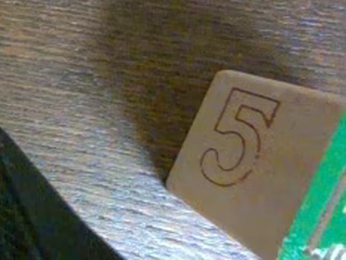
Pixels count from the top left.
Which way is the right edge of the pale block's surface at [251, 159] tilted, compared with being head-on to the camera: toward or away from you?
Toward me
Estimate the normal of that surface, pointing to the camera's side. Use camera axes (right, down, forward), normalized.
x=-0.80, y=-0.31, z=-0.52
